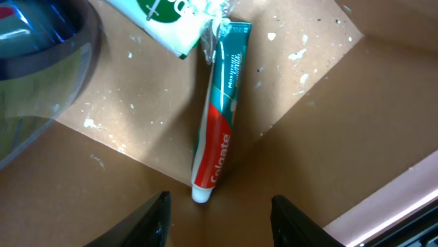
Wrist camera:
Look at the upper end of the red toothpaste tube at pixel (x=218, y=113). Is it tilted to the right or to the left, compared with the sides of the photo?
to the right
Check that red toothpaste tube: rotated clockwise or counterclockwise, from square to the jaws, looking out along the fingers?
clockwise
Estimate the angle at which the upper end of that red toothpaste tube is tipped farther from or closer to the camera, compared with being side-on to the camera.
closer to the camera by 28 degrees
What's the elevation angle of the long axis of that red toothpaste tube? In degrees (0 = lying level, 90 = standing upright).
3 degrees
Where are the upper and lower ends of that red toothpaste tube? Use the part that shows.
(x=238, y=20) and (x=199, y=203)
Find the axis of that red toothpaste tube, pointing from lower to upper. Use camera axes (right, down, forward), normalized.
(0.19, -0.88, -0.44)
